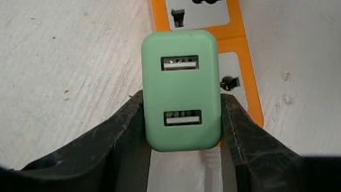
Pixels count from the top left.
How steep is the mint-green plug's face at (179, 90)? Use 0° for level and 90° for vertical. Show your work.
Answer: Normal (right, down, forward): x=-0.04, y=0.00, z=-1.00
Up: x=0.06, y=-0.11, z=-0.99
Result: 9°
